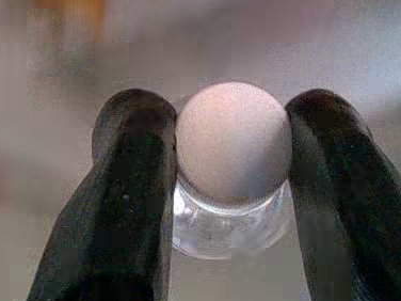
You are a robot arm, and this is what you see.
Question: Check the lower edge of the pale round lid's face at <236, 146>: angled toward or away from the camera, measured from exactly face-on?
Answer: Toward the camera.

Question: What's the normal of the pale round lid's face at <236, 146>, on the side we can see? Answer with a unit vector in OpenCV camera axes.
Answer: x=-0.02, y=-0.33, z=-0.94

